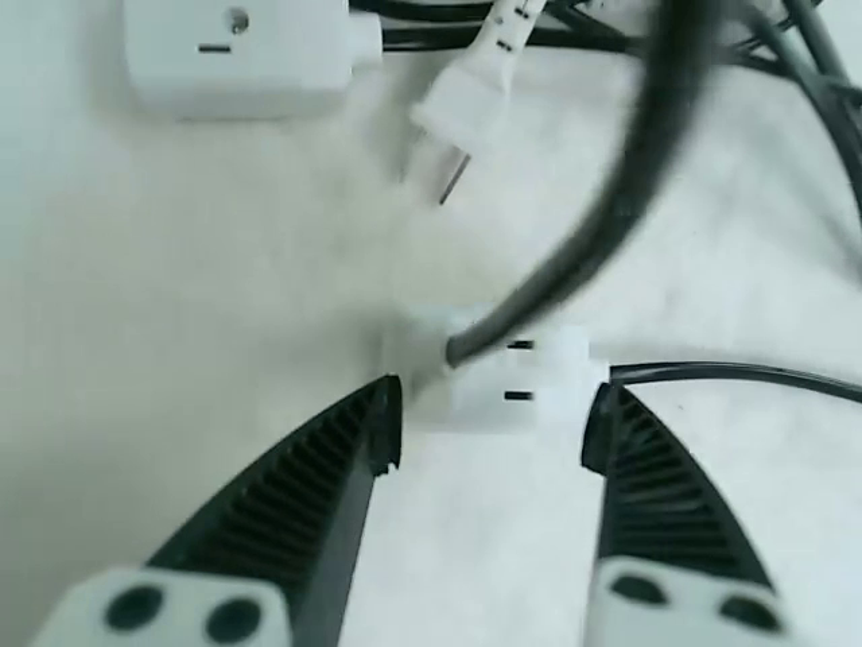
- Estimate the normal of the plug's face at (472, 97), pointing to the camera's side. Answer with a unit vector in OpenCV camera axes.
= (-0.01, 0.42, -0.91)
